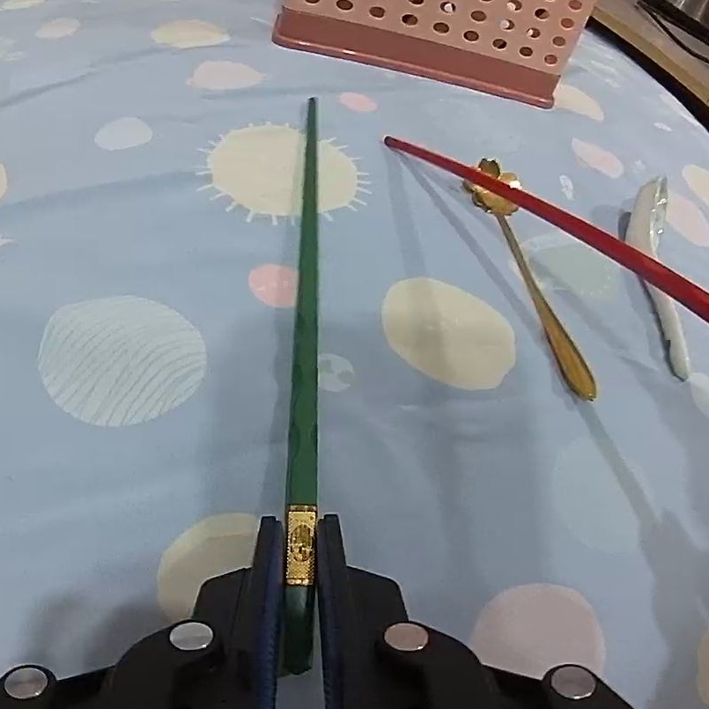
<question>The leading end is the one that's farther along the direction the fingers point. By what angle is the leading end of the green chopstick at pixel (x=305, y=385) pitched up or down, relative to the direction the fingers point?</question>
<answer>41 degrees up</answer>
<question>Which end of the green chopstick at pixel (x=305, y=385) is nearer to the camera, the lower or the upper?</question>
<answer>The lower end</answer>
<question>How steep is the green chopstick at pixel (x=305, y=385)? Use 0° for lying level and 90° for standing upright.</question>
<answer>3 degrees</answer>
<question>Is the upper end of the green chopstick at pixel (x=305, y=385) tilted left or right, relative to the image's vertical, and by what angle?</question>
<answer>1 degree right</answer>
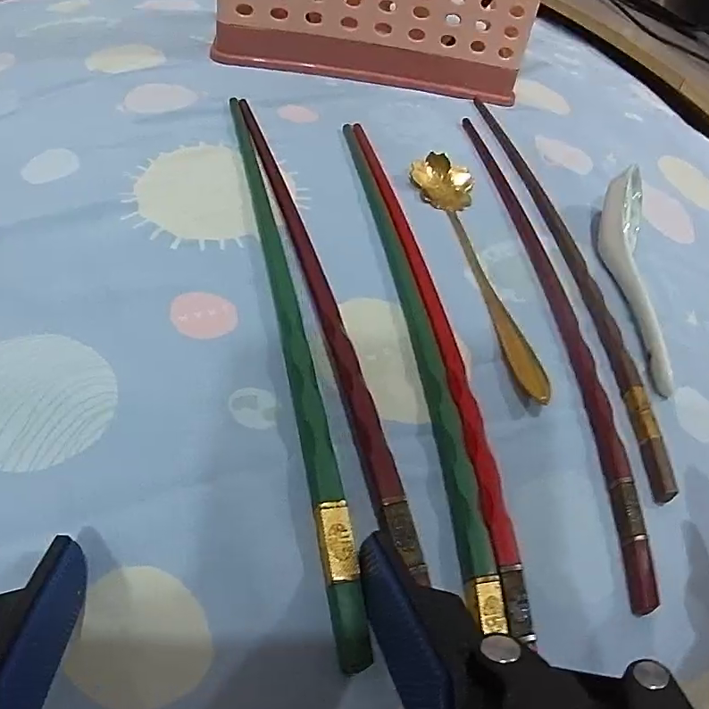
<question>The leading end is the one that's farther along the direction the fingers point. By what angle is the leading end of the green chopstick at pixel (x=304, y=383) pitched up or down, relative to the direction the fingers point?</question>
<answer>42 degrees up</answer>
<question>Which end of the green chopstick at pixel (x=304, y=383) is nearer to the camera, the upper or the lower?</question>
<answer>The lower end</answer>
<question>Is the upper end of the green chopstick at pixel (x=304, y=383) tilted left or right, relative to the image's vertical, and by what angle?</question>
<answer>12 degrees left</answer>
